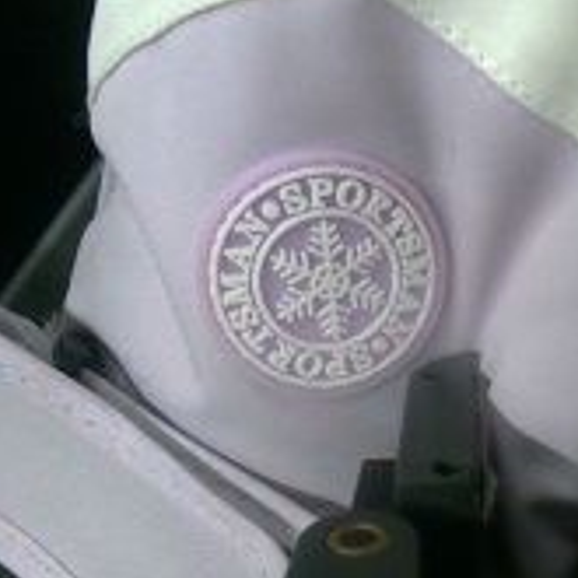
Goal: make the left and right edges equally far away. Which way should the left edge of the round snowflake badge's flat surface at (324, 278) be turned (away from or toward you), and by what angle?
turn it 9 deg toward me
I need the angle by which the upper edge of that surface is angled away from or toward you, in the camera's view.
7 deg toward me
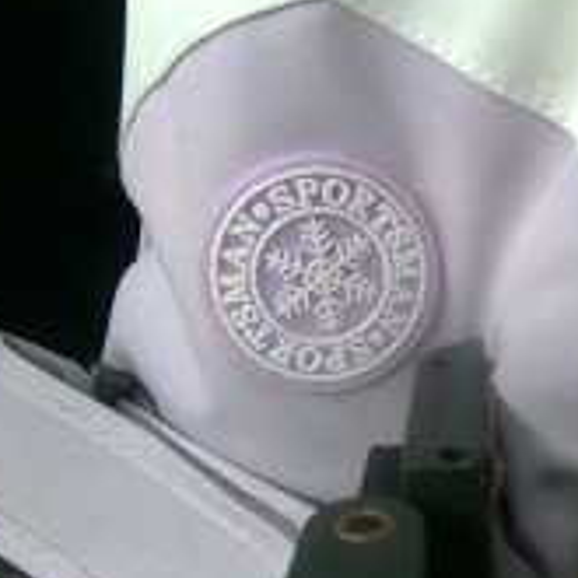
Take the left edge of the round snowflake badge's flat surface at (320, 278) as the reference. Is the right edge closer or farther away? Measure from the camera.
closer
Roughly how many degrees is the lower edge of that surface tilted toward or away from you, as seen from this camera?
5 deg away from me
